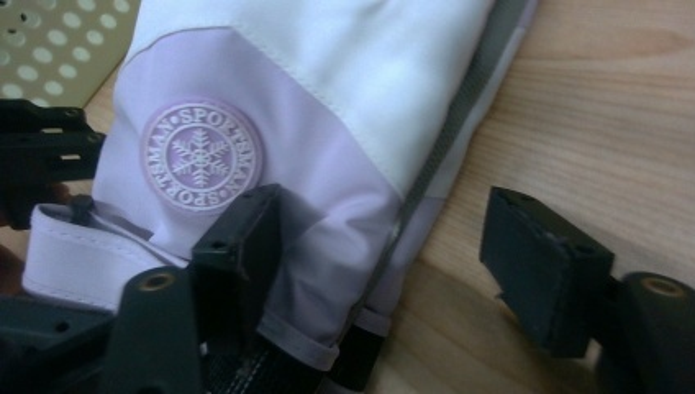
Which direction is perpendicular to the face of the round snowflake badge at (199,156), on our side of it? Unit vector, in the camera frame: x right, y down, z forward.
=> [0.14, 0.10, -0.98]
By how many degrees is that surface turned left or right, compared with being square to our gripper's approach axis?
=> right by 8°
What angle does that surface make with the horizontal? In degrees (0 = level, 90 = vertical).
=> 43°
